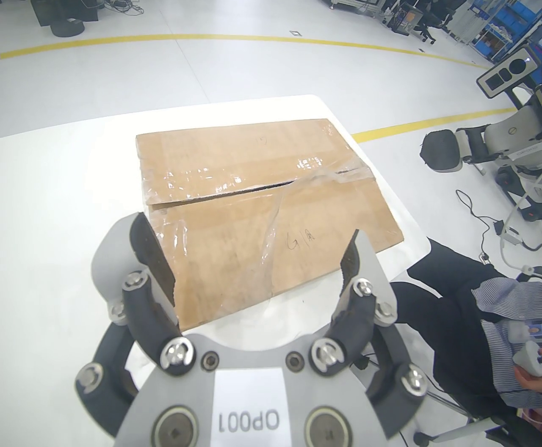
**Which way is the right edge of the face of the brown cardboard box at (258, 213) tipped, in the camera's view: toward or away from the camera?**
Away from the camera

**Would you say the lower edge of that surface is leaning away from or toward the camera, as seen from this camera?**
Toward the camera

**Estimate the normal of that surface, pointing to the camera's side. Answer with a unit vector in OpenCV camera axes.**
[0.30, -0.38, -0.88]

